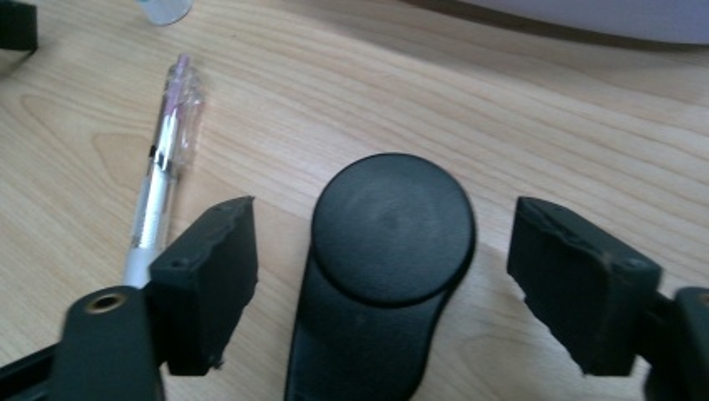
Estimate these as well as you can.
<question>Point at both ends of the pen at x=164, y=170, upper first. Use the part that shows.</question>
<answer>x=196, y=59 and x=132, y=285</answer>
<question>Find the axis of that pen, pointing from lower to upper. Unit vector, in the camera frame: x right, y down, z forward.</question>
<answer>(0.01, -0.89, 0.45)</answer>
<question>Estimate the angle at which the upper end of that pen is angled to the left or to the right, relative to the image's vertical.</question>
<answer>right by 16°</answer>
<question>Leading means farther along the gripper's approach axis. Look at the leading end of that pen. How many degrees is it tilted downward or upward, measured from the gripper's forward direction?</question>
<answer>up by 46°</answer>
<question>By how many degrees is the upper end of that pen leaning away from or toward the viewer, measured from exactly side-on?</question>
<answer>away by 30°</answer>
